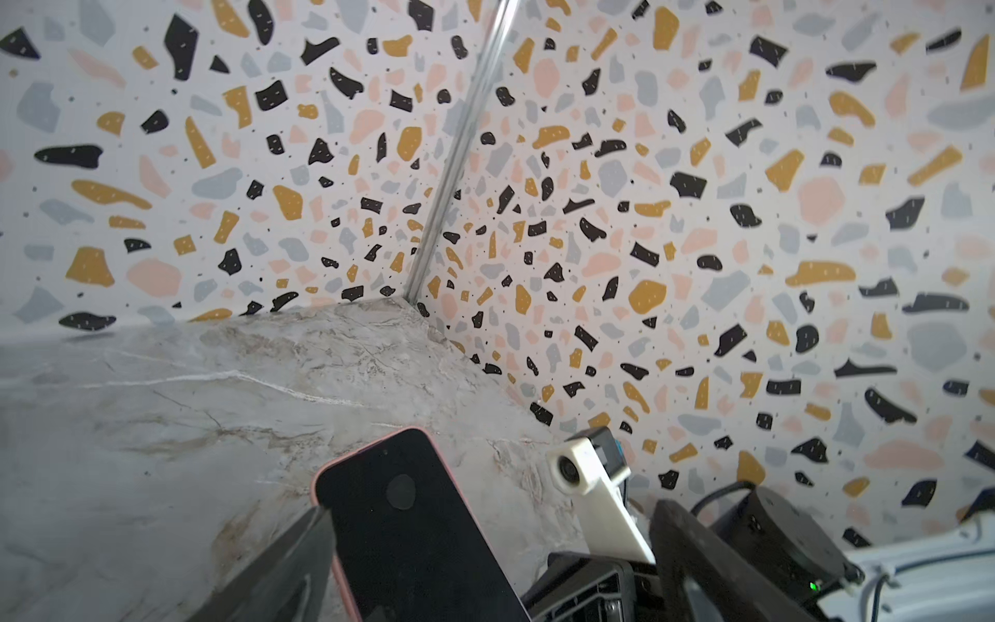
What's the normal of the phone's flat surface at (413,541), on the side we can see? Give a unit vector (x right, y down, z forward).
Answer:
[0.39, -0.58, -0.71]
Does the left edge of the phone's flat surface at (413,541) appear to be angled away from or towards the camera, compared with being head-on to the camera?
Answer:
towards the camera
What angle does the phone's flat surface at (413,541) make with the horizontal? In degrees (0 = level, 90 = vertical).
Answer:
24°
